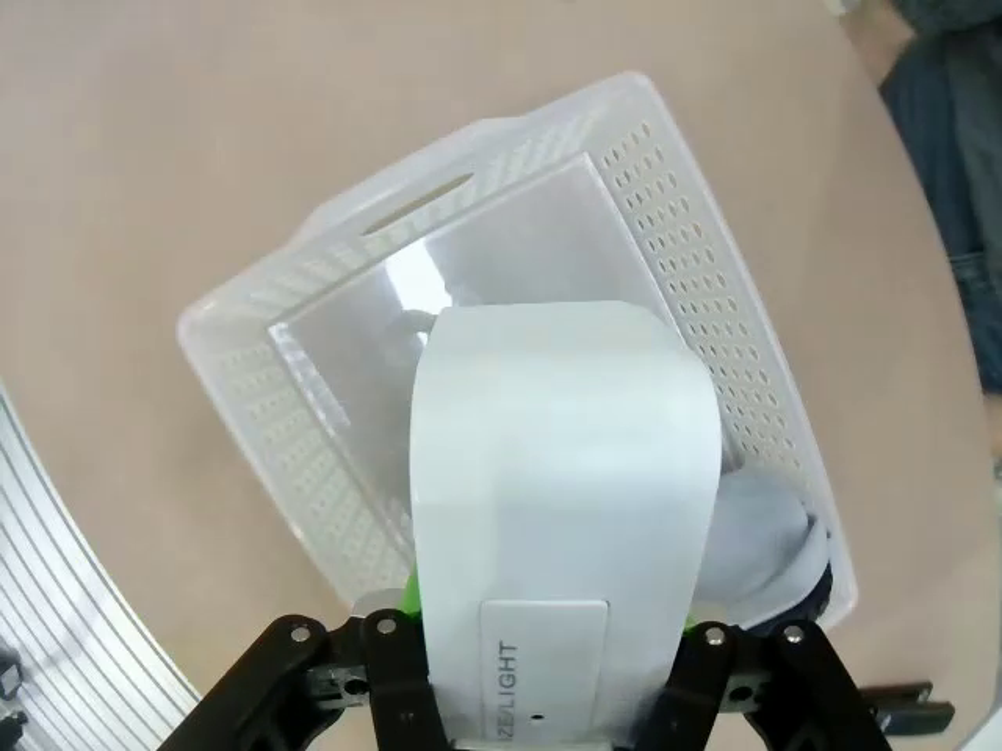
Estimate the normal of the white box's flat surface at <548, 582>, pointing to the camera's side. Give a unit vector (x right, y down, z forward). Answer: [0.02, 0.30, -0.95]
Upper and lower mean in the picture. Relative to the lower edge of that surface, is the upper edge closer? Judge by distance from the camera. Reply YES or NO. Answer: YES
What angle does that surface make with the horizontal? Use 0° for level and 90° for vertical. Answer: 14°
